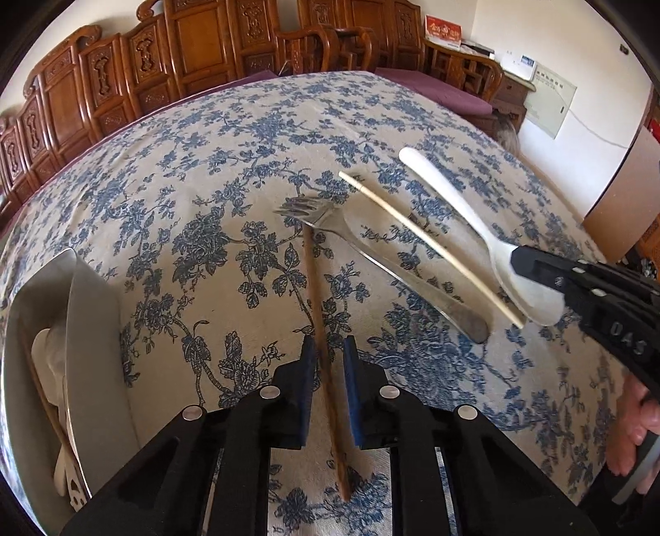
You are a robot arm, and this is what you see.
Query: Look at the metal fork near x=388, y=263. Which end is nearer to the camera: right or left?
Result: Right
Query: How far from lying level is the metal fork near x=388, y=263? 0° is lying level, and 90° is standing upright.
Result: 3 deg
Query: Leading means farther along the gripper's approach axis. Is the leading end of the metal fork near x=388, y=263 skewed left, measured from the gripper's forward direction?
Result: Yes
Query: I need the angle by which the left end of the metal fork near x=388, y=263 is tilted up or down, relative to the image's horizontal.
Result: Up by 36 deg
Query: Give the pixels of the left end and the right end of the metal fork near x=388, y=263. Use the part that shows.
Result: x=285, y=194 and x=486, y=339
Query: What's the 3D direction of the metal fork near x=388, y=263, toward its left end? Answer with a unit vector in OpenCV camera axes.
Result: x=-0.76, y=-0.57, z=0.30
